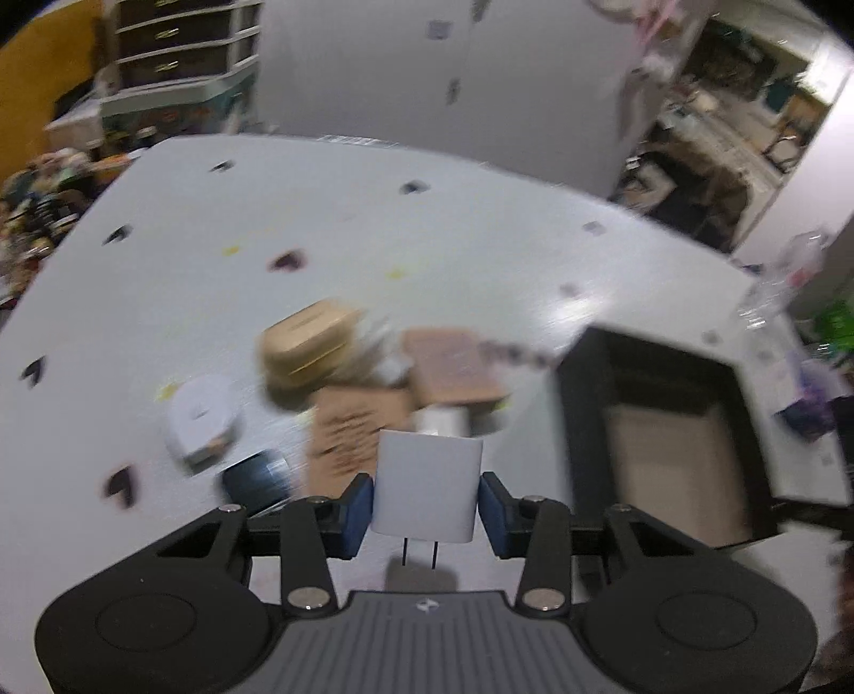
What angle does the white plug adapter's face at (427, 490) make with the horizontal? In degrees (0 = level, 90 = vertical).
25°.

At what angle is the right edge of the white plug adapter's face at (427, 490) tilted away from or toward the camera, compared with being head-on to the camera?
3° toward.

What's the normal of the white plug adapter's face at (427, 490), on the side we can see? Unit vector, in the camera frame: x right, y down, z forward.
(-0.06, -0.29, -0.96)

